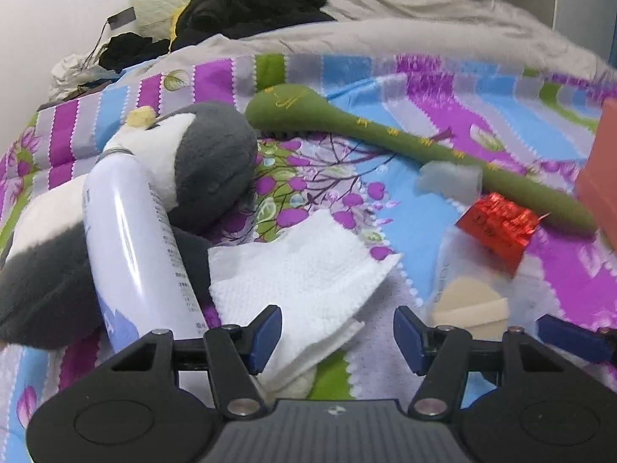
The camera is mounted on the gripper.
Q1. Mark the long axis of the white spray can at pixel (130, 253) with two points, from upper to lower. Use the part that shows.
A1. (112, 149) and (161, 353)

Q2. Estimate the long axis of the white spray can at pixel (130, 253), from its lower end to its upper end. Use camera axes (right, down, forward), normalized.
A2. x=-0.44, y=-0.83, z=0.33

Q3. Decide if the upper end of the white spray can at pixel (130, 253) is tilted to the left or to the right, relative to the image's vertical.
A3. Left

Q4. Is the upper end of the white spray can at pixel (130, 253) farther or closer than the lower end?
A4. Farther

